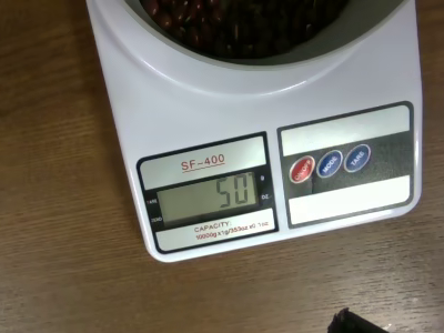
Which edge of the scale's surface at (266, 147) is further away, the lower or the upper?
Lower
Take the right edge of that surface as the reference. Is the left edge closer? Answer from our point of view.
Yes
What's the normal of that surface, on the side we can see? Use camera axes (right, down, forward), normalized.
(0.15, 0.20, -0.97)
